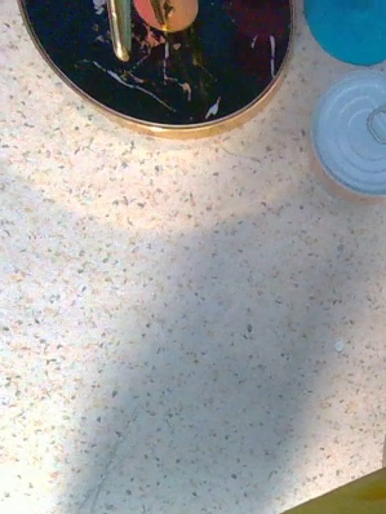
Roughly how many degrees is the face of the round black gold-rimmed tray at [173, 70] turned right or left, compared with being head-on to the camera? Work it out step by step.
Normal (right, down, forward): x=-0.11, y=-0.03, z=-0.99
Result: left by 7°
